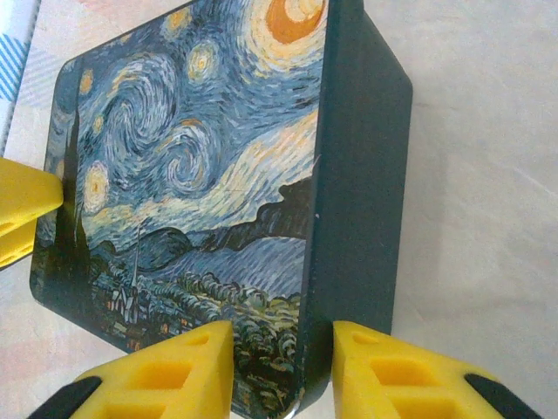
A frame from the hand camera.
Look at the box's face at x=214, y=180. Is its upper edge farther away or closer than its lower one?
Farther away.
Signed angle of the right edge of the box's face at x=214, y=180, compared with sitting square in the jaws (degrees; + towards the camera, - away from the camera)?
36
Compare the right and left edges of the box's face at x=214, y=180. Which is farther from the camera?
Left.
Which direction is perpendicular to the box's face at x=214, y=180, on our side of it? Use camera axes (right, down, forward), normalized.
[-0.59, -0.09, -0.81]
